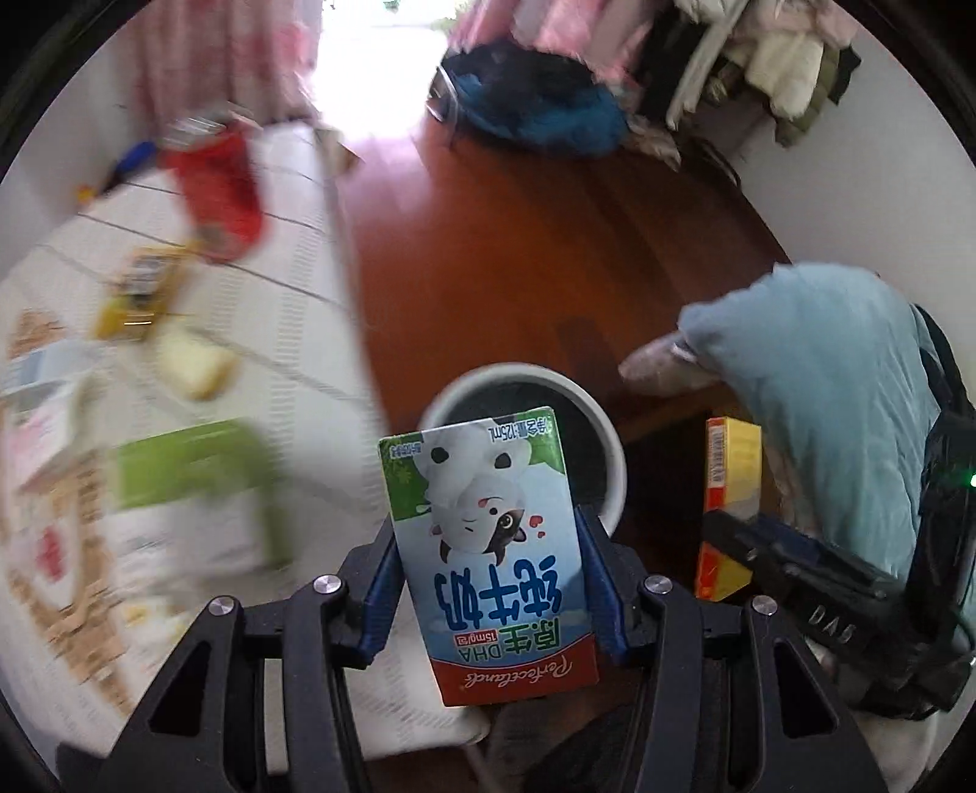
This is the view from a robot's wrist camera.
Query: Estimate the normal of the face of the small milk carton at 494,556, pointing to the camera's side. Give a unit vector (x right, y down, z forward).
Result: x=0.00, y=-0.19, z=-0.98
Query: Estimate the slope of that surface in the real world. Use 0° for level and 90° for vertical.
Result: 15°
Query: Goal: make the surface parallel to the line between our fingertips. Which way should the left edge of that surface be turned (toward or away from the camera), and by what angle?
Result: Turn it toward the camera by 1°
